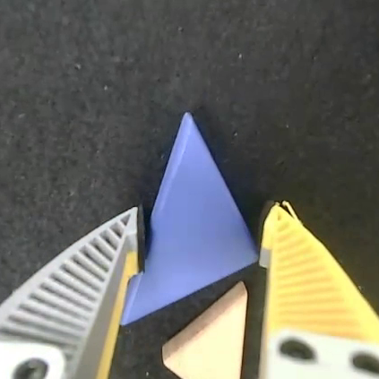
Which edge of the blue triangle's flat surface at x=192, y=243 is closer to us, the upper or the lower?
The upper edge.
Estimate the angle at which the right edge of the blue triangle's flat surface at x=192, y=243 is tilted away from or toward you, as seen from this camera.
Away from me by 6°.
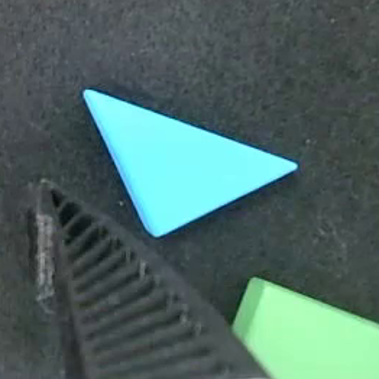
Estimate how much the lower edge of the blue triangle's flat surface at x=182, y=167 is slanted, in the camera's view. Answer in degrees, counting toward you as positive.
-5
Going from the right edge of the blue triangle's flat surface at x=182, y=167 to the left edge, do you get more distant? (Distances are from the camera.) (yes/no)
No.
